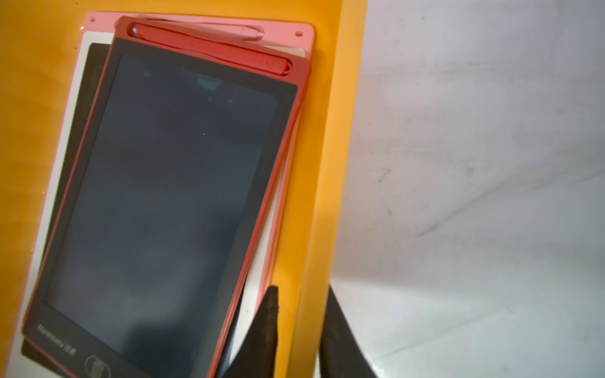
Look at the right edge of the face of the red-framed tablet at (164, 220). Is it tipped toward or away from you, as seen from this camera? toward
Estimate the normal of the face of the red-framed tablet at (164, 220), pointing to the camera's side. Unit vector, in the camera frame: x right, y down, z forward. x=-0.16, y=0.00, z=-0.99
